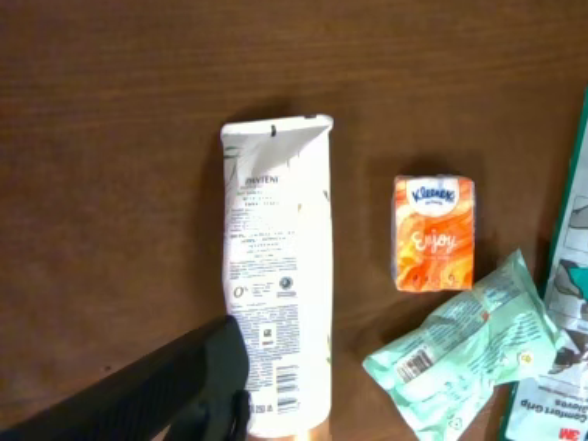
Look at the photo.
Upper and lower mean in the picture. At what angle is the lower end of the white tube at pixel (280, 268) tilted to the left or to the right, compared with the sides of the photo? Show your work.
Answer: Ends: lower (293, 434); upper (269, 116)
Result: right by 4 degrees
